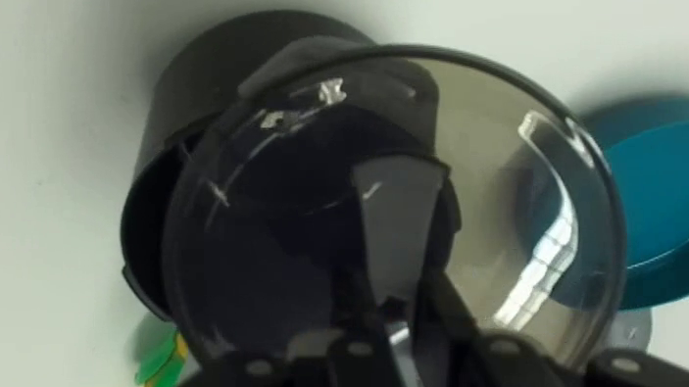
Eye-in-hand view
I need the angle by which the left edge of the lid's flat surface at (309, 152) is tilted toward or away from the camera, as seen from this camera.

0 deg

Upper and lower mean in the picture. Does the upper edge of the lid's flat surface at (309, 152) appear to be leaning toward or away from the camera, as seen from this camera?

toward the camera

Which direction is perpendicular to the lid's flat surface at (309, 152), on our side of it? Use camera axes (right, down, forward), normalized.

x=0.04, y=0.32, z=-0.95

